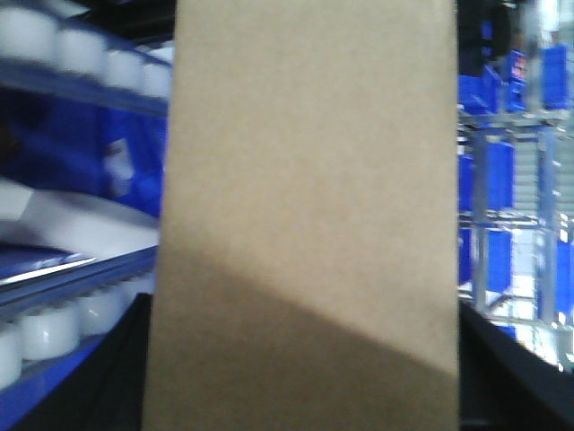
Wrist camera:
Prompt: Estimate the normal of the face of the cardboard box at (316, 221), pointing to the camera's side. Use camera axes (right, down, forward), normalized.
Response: [-0.03, -0.11, -0.99]

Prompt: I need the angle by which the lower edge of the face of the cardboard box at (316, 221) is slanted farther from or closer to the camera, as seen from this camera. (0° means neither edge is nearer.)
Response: 5 deg closer to the camera

